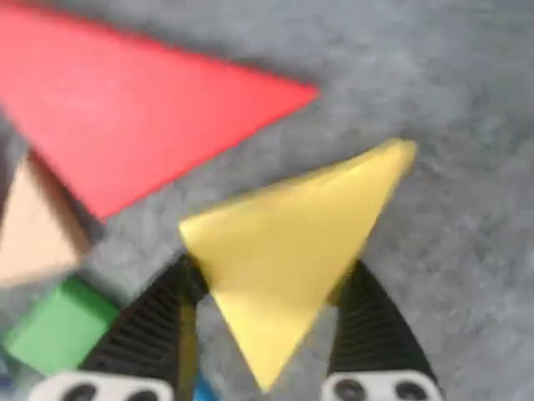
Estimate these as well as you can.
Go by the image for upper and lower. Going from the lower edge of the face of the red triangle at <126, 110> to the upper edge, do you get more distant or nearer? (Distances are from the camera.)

Nearer.

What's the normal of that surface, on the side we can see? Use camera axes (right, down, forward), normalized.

(-0.04, 0.42, -0.91)

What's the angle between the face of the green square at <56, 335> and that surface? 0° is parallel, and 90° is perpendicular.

2 degrees.

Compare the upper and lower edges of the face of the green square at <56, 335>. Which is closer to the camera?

Upper.

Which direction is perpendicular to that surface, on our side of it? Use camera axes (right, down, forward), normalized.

(-0.03, 0.39, -0.92)

